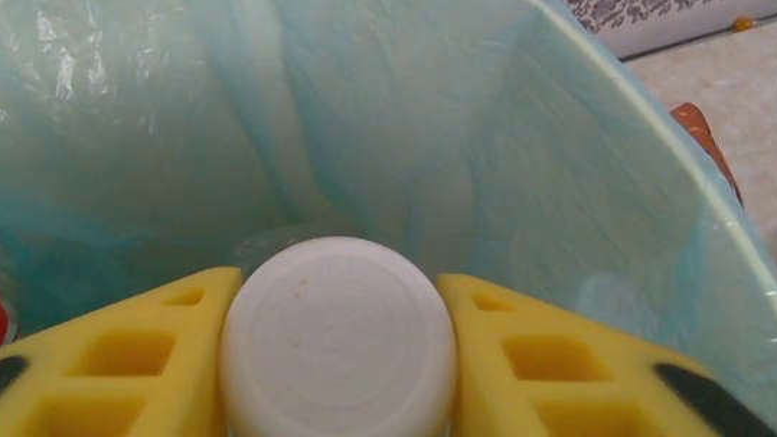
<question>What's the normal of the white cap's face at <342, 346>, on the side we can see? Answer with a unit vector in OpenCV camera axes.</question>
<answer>(0.08, -0.48, -0.87)</answer>
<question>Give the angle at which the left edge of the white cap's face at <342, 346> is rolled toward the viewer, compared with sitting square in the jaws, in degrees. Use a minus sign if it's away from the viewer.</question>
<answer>0</answer>
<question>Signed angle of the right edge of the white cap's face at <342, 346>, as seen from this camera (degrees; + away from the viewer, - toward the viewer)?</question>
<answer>1</answer>
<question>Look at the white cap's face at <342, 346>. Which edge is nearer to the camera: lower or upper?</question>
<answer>Lower.</answer>
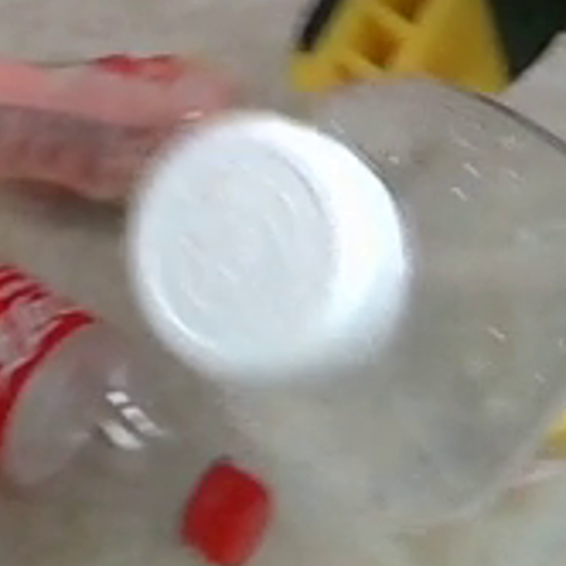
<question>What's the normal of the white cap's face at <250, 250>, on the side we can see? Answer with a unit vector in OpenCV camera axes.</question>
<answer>(-0.28, -0.08, -0.96)</answer>
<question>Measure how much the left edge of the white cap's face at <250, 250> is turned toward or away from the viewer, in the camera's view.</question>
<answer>Away by 17°.</answer>
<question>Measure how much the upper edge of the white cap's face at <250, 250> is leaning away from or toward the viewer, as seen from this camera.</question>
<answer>Away by 6°.</answer>
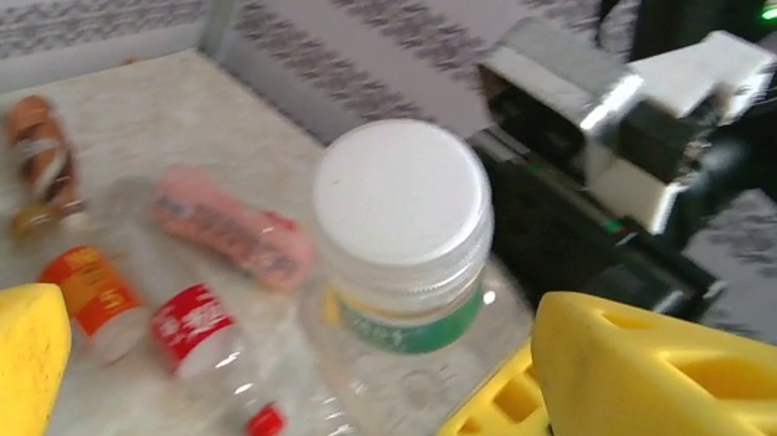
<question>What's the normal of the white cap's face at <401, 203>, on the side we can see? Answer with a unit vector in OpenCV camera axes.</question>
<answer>(-0.02, -0.38, -0.92)</answer>
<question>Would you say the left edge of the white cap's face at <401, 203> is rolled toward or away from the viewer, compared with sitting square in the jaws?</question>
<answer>Away.</answer>
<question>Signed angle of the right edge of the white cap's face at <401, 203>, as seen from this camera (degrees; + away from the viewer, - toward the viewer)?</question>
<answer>0</answer>
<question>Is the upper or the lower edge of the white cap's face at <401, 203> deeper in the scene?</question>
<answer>Upper.</answer>
